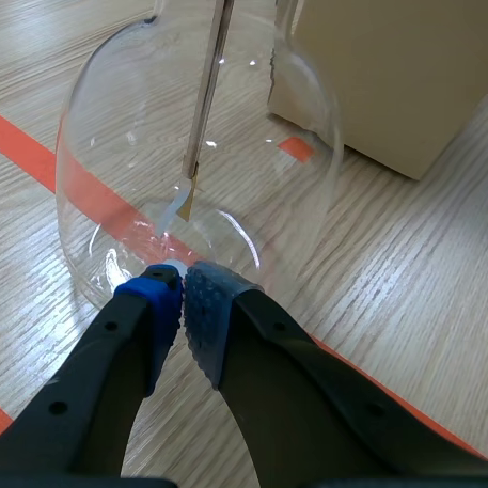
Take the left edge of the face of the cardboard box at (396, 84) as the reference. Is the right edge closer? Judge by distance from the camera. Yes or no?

Yes

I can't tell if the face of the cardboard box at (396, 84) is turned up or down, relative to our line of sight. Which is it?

Down

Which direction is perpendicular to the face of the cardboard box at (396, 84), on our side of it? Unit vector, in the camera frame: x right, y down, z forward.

x=-0.54, y=0.53, z=-0.65

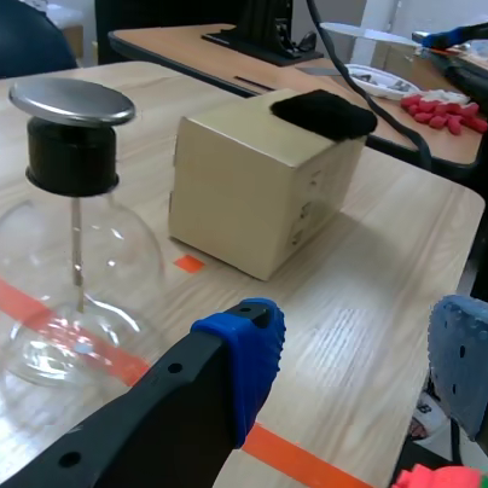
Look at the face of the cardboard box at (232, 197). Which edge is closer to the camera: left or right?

The right edge

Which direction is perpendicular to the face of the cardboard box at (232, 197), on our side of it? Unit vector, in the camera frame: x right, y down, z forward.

x=-0.50, y=0.38, z=-0.78

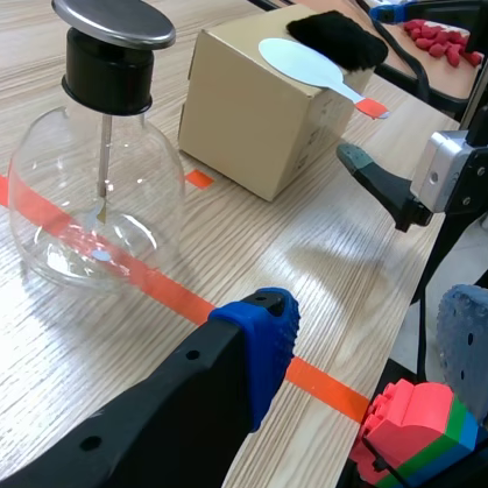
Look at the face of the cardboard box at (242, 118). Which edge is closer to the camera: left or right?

The right edge

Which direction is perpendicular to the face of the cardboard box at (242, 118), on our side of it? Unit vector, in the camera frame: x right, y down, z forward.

x=-0.49, y=0.51, z=-0.71

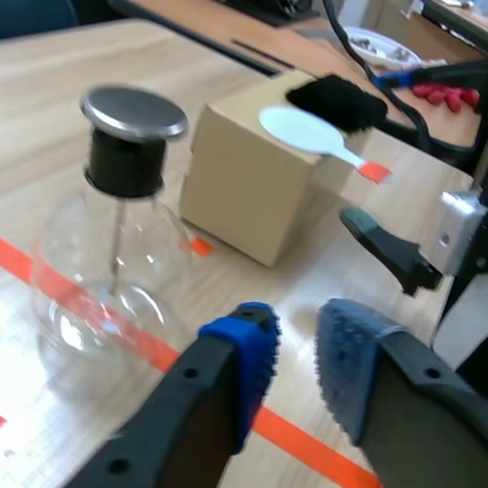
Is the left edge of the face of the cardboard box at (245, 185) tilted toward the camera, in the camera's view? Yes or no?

No

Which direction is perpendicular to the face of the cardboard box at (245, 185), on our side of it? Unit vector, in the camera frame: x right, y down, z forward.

x=-0.47, y=0.43, z=-0.77

